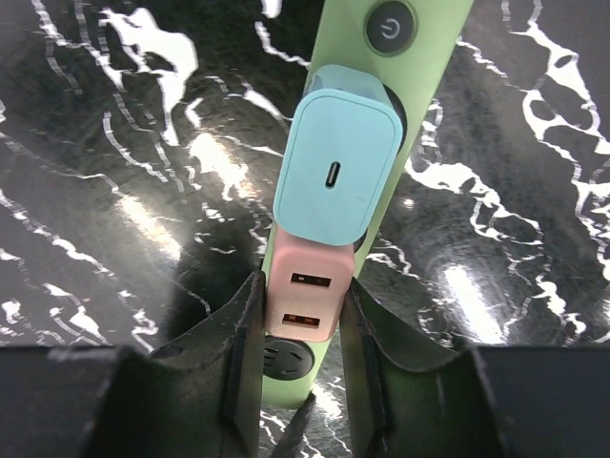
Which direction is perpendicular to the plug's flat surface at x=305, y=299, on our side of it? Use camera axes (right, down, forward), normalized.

[-0.06, 0.54, -0.84]

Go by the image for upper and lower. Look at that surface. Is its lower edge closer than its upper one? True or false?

false

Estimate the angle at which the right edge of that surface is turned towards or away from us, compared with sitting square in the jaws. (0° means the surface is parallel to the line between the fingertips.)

3° towards

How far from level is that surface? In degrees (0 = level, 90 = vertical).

1°

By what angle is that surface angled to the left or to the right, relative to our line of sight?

5° left

